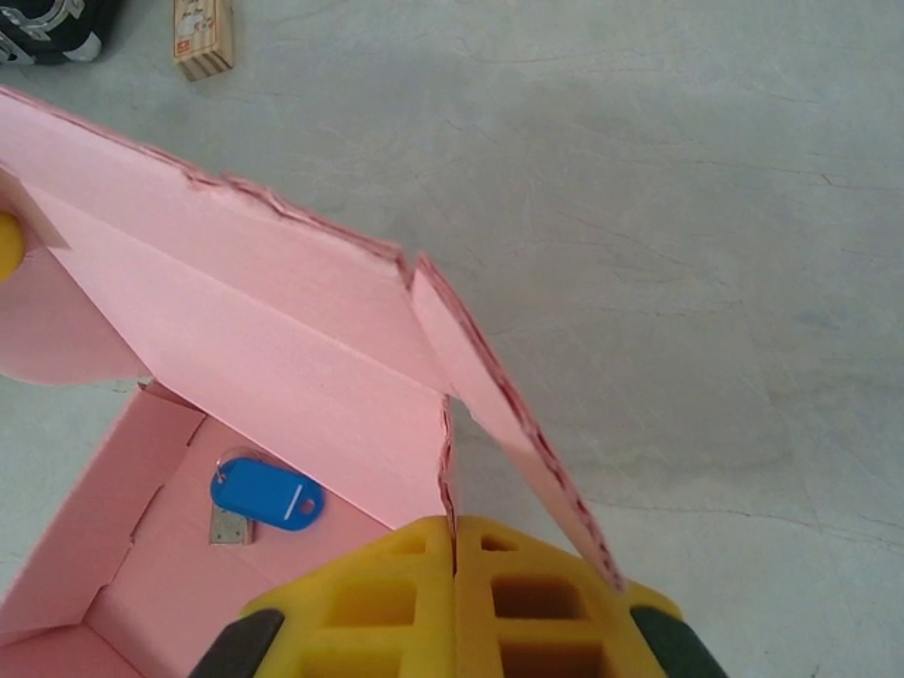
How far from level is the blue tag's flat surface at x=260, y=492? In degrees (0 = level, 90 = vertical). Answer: 8 degrees
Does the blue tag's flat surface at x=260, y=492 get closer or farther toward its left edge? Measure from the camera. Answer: farther
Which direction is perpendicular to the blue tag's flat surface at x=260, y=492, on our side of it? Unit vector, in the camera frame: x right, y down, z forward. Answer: (-0.09, -0.38, -0.92)
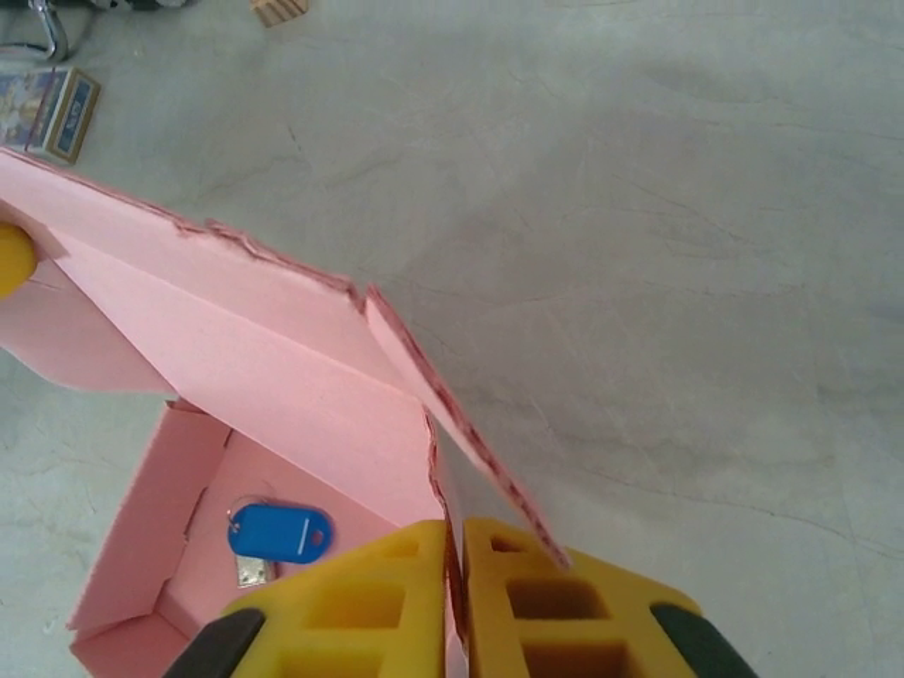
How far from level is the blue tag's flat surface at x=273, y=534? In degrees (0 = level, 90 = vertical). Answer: 5 degrees
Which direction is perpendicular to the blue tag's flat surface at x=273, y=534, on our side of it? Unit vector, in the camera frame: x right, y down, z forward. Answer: (-0.29, -0.30, -0.91)
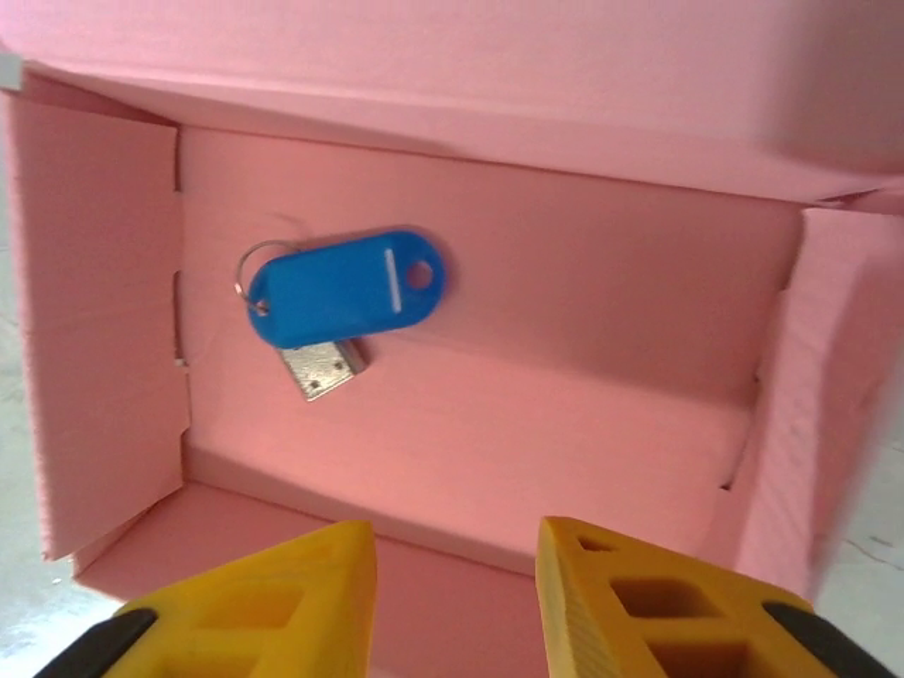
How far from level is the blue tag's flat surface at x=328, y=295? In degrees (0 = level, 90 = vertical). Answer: 12 degrees
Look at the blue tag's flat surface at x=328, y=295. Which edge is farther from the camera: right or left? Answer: left
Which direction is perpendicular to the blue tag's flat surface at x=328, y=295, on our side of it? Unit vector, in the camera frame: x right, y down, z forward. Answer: (-0.20, 0.06, -0.98)
